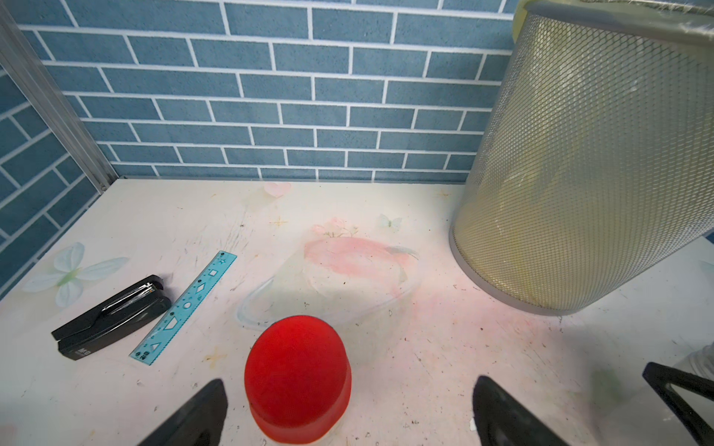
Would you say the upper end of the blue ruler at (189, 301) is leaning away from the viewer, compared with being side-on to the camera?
Yes
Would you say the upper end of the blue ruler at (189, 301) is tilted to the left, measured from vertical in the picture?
No
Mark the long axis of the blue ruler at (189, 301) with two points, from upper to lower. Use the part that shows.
(230, 251) and (139, 361)
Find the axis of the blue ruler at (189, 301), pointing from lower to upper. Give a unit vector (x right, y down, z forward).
[0.30, -0.64, 0.71]
